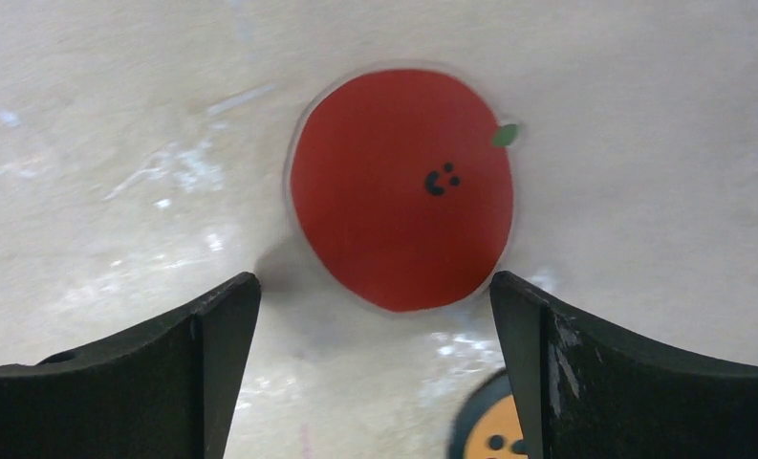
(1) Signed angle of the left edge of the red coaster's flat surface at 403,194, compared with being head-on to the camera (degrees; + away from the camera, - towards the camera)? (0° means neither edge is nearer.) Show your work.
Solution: Normal (right, down, forward): [0.00, 0.22, -0.97]
Result: -3
